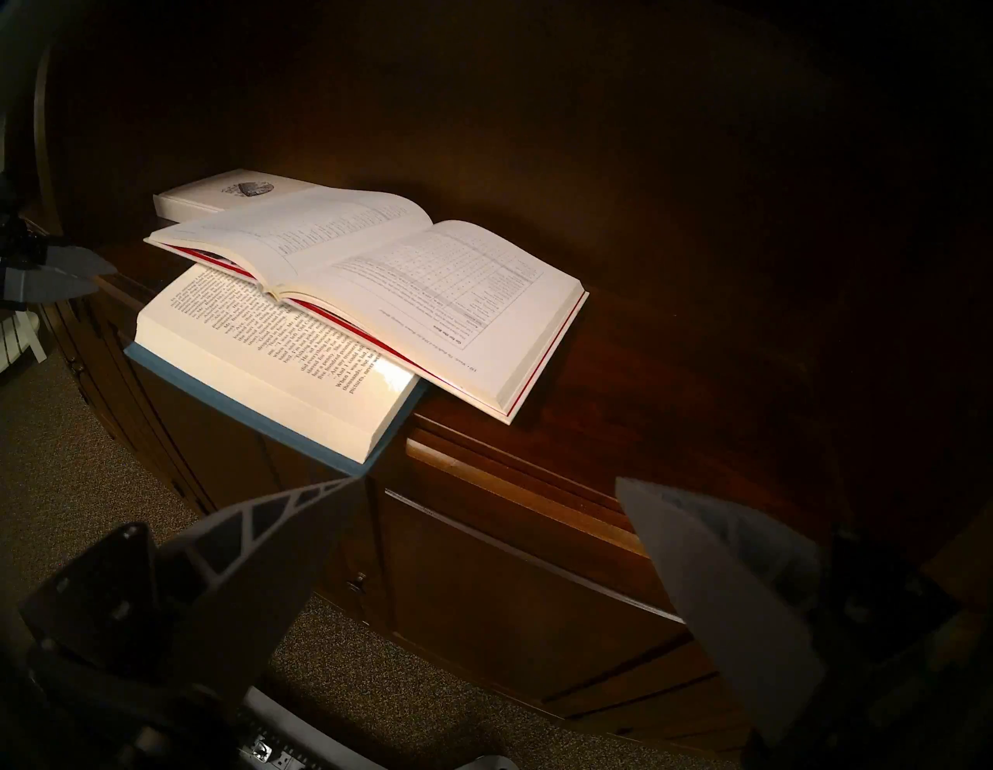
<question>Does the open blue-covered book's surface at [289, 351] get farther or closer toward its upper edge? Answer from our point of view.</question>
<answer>farther</answer>
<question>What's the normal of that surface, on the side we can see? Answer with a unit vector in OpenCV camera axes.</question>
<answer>(0.10, -0.54, -0.84)</answer>
